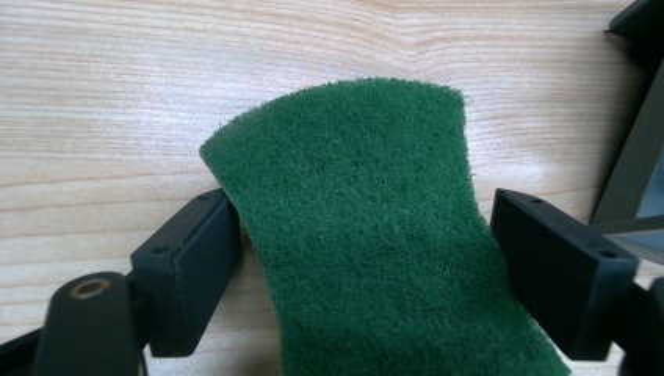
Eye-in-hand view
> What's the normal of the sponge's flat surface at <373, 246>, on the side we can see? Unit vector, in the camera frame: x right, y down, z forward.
(0.00, -0.15, -0.99)
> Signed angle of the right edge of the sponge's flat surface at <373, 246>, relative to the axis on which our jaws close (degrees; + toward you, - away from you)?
0
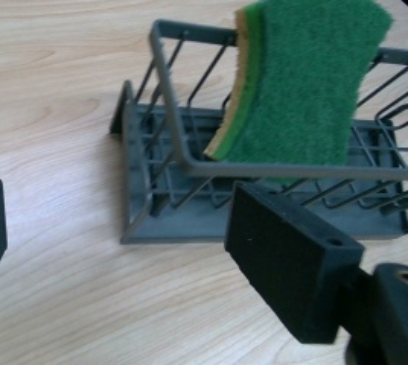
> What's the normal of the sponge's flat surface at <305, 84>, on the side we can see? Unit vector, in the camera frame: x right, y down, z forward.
(0.42, 0.24, -0.88)
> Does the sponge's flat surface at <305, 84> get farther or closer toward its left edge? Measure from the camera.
Closer
